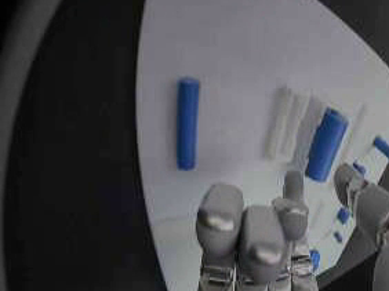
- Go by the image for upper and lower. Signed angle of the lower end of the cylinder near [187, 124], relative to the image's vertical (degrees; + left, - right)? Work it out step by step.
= Ends: lower [188, 170]; upper [188, 77]
Result: 0
